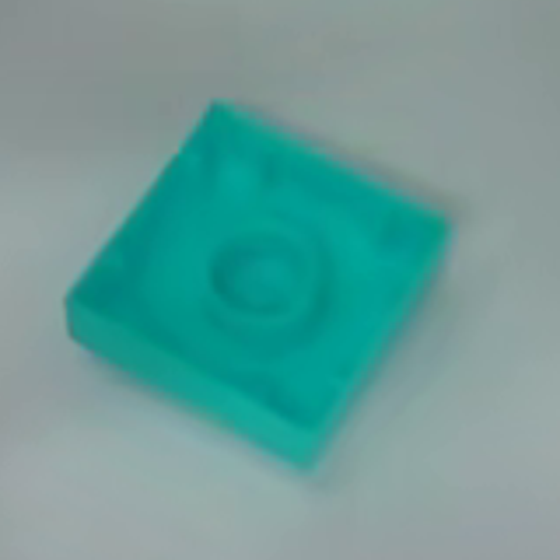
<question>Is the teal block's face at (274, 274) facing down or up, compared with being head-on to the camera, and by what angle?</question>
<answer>28 degrees up</answer>
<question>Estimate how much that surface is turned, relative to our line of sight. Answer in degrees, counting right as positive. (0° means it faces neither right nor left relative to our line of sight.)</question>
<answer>2</answer>
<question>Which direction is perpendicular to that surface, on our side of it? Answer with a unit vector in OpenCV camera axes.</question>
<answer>x=0.04, y=-0.46, z=-0.89</answer>
